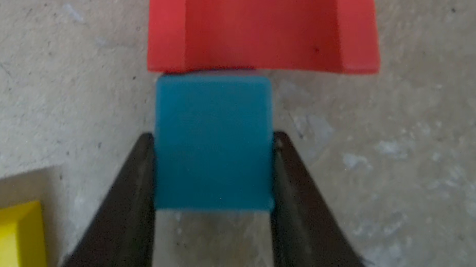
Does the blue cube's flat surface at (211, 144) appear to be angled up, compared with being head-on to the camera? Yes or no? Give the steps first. Normal (right, down, forward): x=0.06, y=0.21, z=-0.98
Result: no
